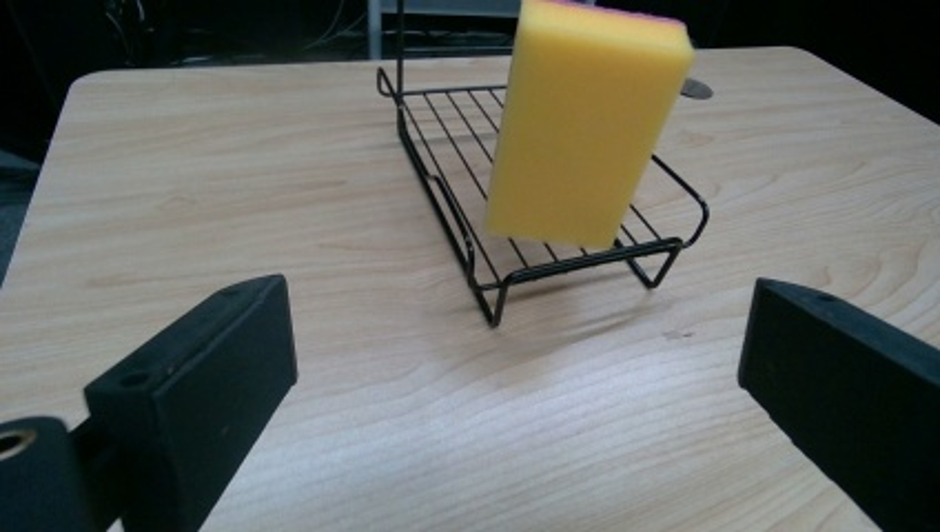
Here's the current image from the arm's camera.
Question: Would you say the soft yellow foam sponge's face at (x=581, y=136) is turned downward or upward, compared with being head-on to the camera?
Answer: Down.

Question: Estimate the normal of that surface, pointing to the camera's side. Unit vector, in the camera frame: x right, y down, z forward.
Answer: x=-0.06, y=0.70, z=-0.72

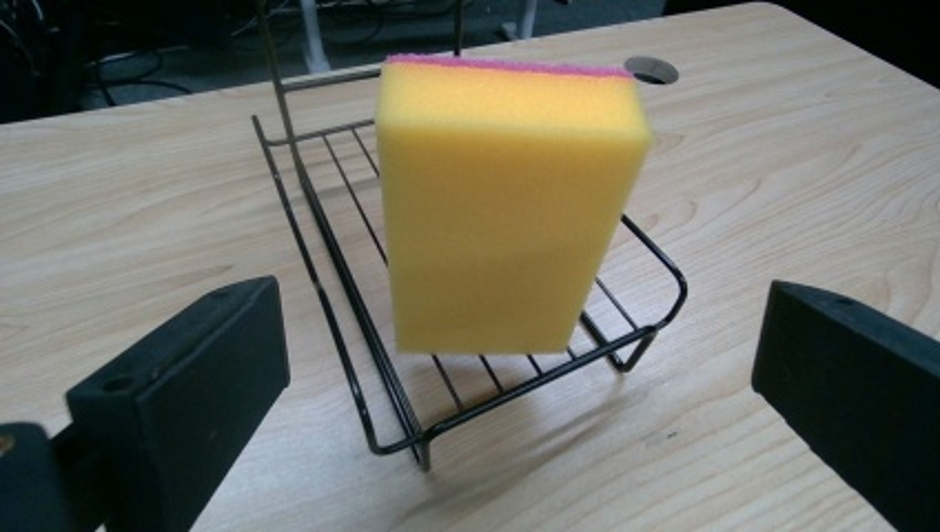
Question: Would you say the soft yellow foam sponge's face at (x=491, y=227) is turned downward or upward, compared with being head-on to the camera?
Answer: Down.

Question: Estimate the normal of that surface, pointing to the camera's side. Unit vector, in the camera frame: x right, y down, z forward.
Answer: x=0.05, y=0.75, z=-0.66

